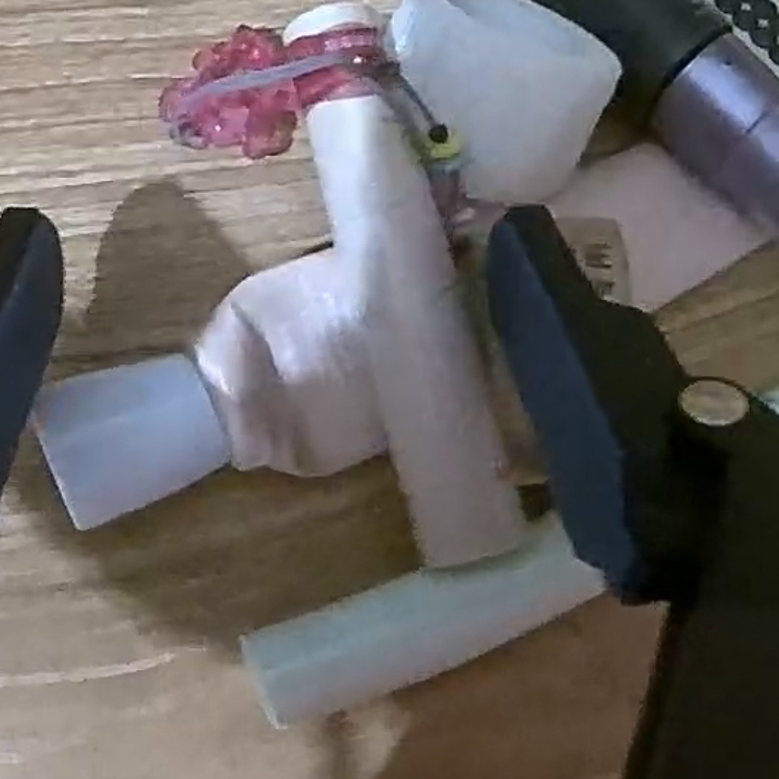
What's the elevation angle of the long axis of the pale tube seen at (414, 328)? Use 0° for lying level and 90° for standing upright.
10 degrees
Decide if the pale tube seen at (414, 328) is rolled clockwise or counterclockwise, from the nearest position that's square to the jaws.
CCW
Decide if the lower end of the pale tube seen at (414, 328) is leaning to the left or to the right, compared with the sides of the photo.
Right
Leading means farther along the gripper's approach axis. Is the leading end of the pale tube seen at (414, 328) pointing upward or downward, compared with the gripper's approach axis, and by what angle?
Up by 49 degrees
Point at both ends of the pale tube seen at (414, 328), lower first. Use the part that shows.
(480, 560) and (346, 93)
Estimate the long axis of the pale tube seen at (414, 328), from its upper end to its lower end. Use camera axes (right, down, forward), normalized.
x=0.27, y=0.96, z=0.02
